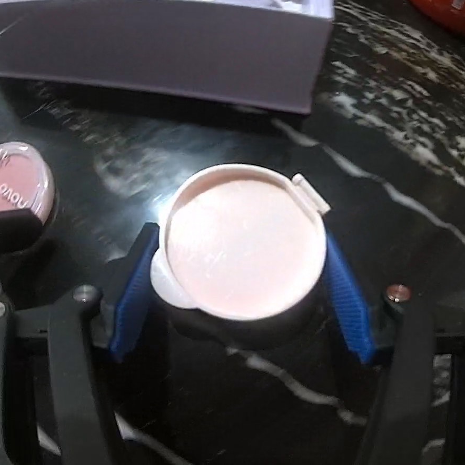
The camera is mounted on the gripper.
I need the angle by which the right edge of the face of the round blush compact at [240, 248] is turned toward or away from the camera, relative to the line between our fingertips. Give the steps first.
Normal (right, down, forward): [0.02, -0.34, -0.94]
Line between the fingertips: [1.00, 0.01, -0.02]
Result: away by 2°

